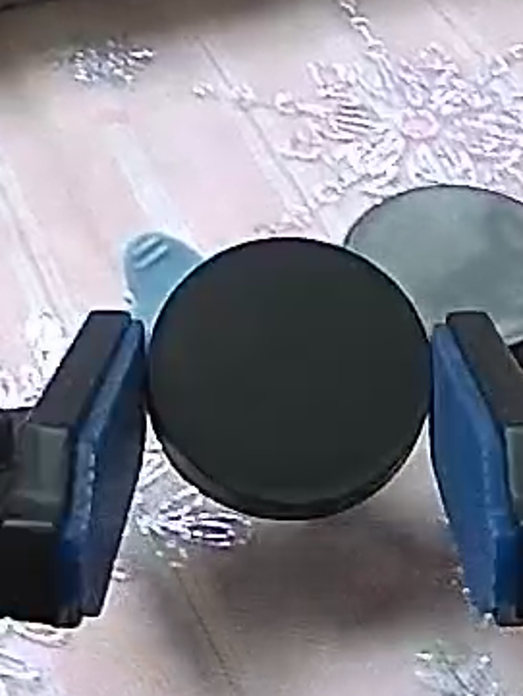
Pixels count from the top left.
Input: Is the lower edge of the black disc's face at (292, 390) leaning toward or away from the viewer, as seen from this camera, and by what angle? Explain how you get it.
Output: Normal (right, down, forward): [0.01, -0.22, -0.97]
Result: Toward the viewer by 11°.
